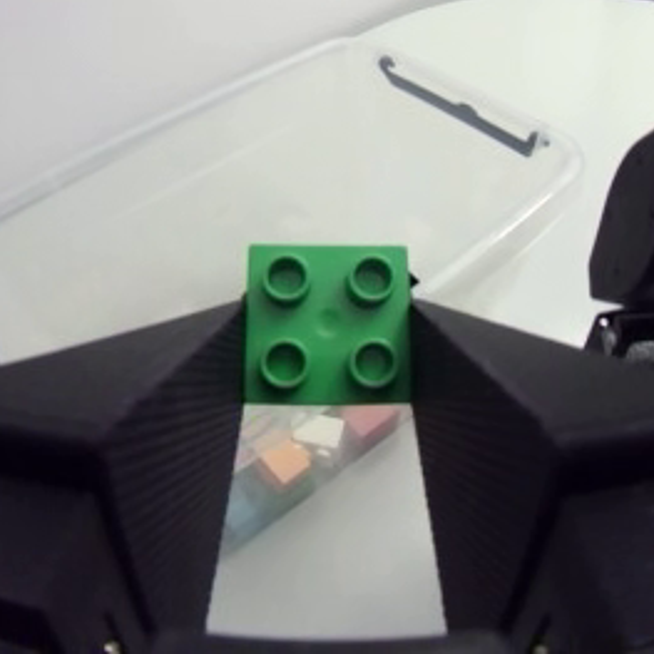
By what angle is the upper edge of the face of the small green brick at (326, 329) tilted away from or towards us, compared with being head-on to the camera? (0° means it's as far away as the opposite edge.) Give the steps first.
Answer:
Normal (right, down, forward): [0.04, -0.06, -1.00]
Result: 3 degrees away
